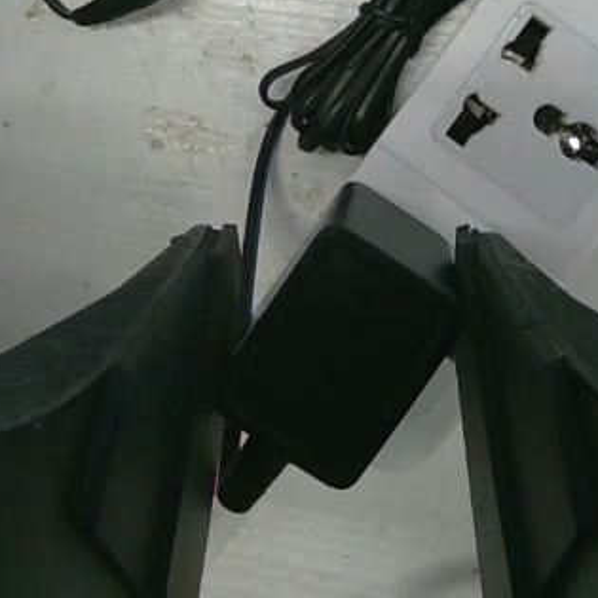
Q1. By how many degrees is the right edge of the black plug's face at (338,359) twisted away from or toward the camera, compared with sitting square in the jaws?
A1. Toward by 2 degrees.

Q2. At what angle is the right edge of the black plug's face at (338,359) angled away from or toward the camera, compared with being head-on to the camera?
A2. Toward by 3 degrees.

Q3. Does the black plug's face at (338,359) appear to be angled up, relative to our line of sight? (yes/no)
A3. No.

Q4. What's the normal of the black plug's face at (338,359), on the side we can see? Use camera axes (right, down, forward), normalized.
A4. x=-0.10, y=0.20, z=-0.98

